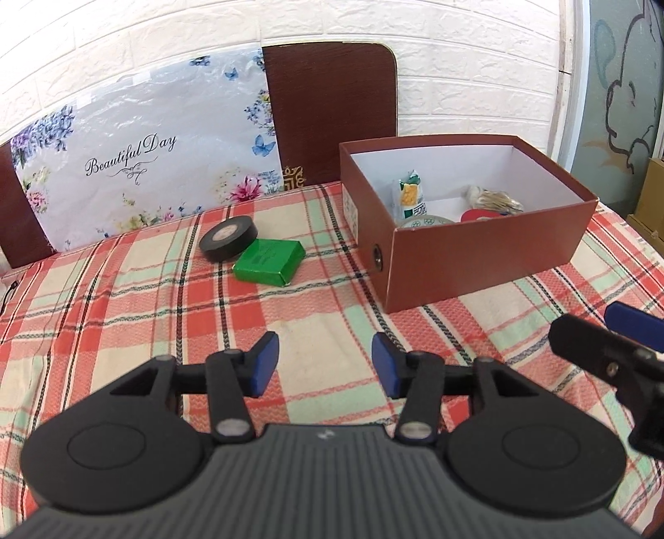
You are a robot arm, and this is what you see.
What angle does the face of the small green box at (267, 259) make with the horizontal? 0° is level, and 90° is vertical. 3°
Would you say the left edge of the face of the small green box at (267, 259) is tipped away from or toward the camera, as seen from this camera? away from the camera
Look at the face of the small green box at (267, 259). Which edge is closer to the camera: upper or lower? the lower edge
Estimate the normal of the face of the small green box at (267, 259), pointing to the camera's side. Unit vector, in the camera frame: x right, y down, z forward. x=-0.08, y=-0.75, z=-0.65
